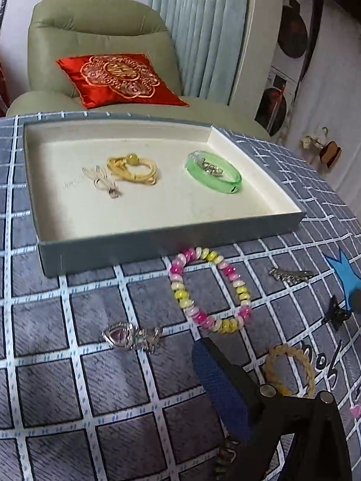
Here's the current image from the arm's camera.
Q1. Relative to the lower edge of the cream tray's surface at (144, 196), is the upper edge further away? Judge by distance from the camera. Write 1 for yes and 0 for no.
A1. 1

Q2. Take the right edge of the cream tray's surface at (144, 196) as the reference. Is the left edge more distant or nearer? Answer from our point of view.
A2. Nearer

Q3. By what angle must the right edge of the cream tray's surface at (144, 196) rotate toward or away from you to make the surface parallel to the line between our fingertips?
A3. Turn it 2° toward me

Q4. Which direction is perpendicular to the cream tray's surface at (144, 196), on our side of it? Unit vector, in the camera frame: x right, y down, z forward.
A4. (0.33, -0.66, -0.67)

